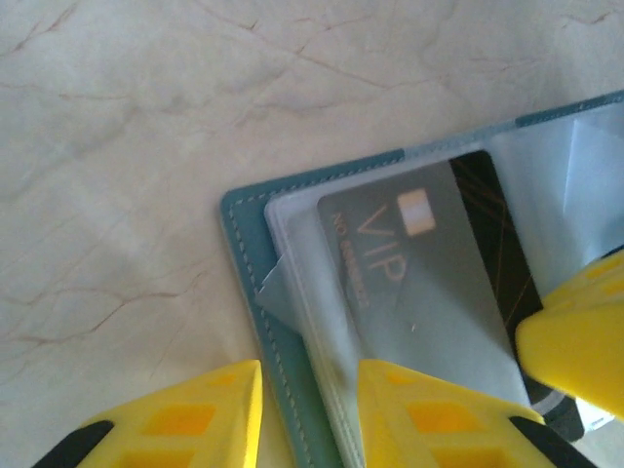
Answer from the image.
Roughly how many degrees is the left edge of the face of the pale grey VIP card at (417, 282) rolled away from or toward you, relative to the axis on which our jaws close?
toward me by 14°
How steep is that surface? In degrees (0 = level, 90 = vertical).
6°
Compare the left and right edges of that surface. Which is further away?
the right edge
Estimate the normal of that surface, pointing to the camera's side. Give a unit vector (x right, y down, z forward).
x=0.25, y=-0.13, z=-0.96
